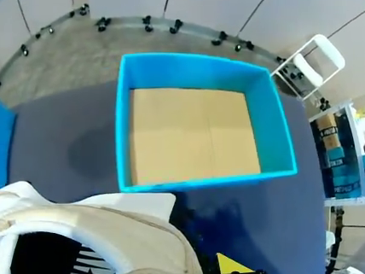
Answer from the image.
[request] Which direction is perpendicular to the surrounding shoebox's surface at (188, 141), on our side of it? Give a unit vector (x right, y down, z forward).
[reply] (0.20, -0.35, -0.92)
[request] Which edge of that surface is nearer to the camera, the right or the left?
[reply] Left
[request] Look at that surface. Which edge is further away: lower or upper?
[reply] Upper
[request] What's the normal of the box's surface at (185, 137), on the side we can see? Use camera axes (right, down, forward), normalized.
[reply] (0.20, -0.35, -0.92)
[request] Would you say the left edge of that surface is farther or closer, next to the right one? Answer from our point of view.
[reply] Closer
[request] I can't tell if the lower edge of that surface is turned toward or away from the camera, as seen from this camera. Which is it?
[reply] Toward
